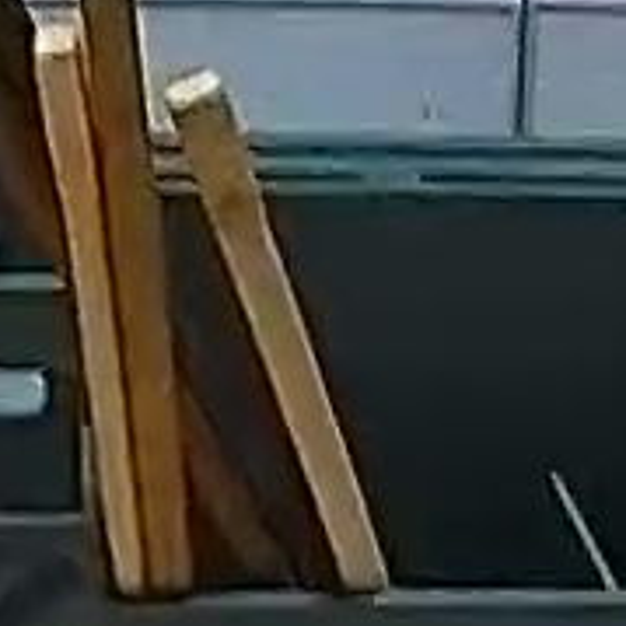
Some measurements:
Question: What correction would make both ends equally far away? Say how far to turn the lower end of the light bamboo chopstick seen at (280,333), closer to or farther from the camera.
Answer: turn it 41° closer to the camera

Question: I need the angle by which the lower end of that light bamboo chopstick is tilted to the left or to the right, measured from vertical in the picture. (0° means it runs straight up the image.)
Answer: 19° right

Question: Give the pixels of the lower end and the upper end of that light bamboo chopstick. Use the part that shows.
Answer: (369,595) and (186,73)

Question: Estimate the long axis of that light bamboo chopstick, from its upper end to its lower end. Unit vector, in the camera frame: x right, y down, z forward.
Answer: (0.24, 0.73, 0.64)

